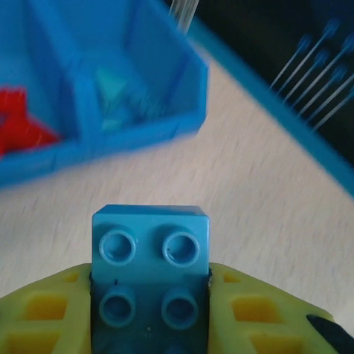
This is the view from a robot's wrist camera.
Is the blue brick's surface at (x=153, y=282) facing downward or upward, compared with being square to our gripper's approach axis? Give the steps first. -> Normal (right, down, forward): [0.11, -0.01, -0.99]
Fingers: [-0.07, -0.46, 0.88]
Result: up
